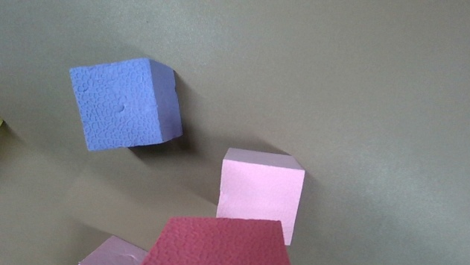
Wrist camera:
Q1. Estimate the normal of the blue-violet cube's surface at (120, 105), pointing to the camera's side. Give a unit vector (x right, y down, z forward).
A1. x=-0.07, y=0.06, z=-1.00

